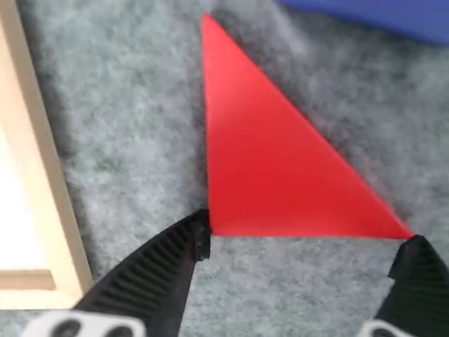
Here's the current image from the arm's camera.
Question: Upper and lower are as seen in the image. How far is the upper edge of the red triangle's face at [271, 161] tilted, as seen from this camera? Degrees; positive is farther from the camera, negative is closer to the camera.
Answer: -23

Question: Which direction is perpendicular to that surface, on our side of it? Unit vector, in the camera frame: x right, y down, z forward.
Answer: [-0.07, 0.41, -0.91]

